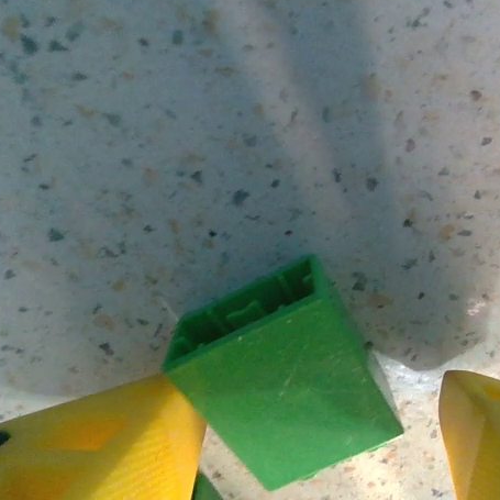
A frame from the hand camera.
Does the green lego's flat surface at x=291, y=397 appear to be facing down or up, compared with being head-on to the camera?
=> down
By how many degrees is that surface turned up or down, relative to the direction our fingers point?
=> 3° up
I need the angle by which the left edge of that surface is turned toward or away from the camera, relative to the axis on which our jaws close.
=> 6° toward
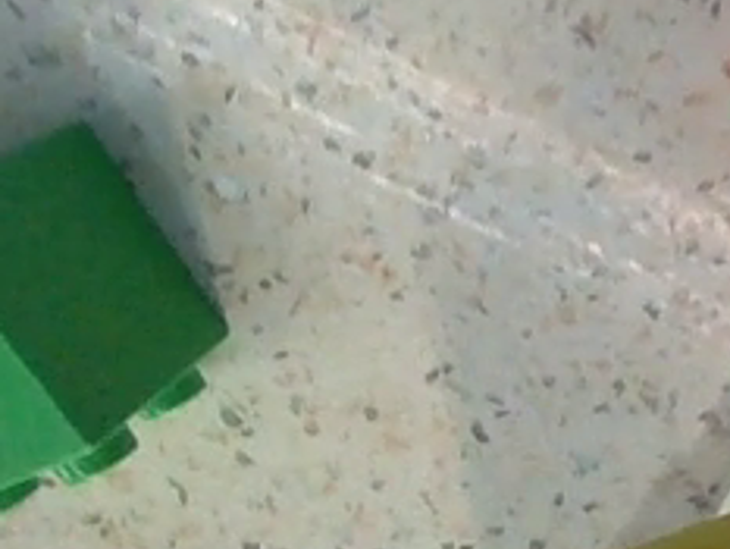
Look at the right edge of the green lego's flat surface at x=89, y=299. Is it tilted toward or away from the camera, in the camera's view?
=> away
